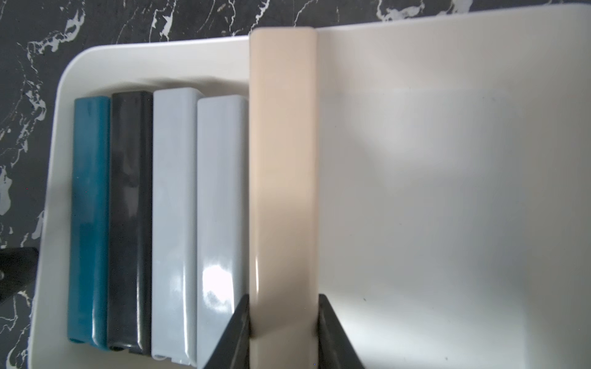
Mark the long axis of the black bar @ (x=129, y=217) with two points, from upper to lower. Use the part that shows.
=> (x=130, y=87) and (x=130, y=362)
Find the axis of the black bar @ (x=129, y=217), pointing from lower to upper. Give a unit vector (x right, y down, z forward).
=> (-0.05, -1.00, 0.07)
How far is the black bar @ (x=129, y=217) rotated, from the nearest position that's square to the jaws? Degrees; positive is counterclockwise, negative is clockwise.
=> 4
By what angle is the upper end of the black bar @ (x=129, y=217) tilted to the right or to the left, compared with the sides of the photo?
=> 0 degrees
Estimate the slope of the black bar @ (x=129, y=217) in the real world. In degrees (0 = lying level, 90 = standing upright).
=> 1 degree
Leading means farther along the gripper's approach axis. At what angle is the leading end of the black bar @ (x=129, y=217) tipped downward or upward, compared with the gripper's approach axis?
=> 60 degrees up
